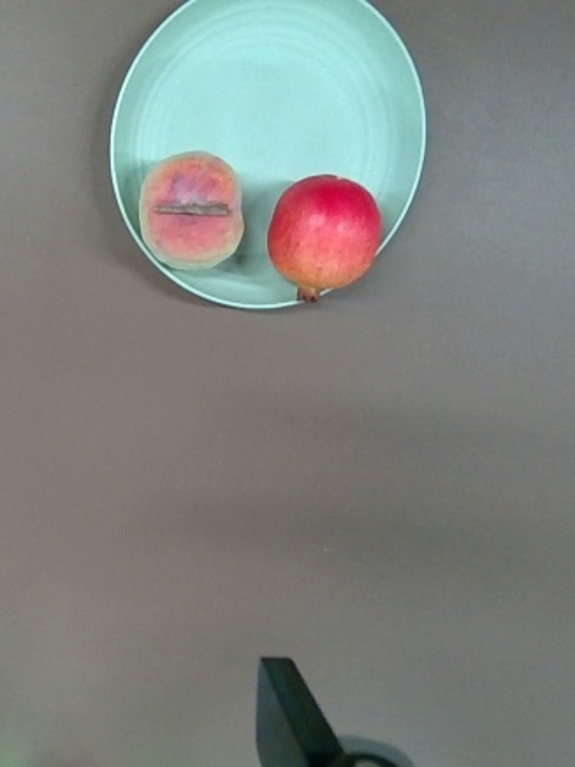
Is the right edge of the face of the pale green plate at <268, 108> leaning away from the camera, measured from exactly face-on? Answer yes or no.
yes
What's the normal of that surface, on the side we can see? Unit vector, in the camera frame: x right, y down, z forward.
(0.21, 0.24, -0.95)
